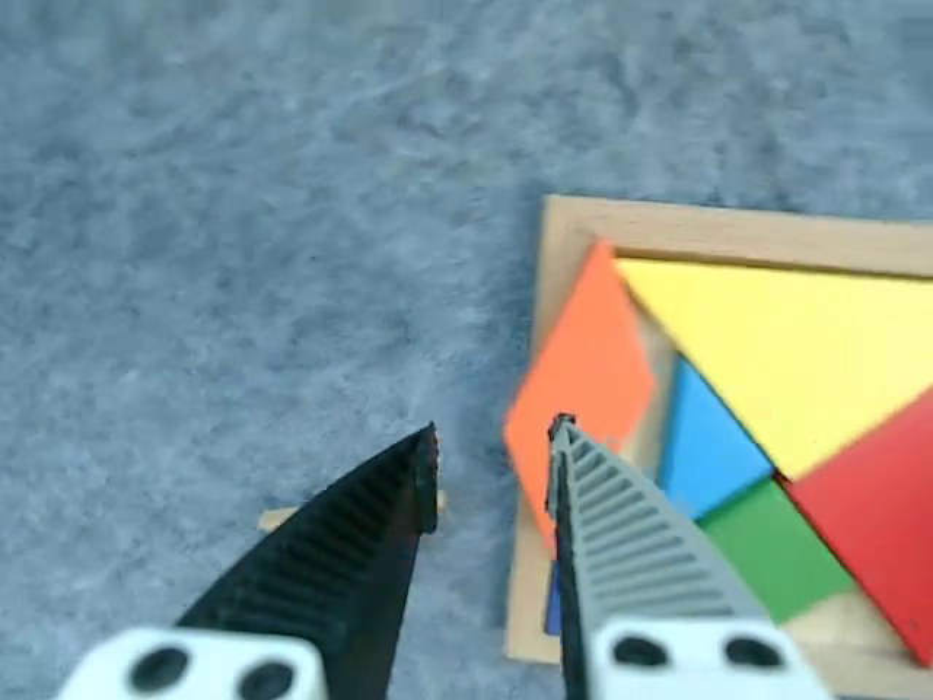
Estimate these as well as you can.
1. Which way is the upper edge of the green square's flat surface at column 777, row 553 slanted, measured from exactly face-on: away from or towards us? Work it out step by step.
Normal (right, down, forward): [-0.07, 0.30, -0.95]
Result: Towards us.
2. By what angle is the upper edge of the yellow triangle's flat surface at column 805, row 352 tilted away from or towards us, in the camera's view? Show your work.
Normal (right, down, forward): [-0.04, 0.27, -0.96]
Result: 17 degrees towards us.
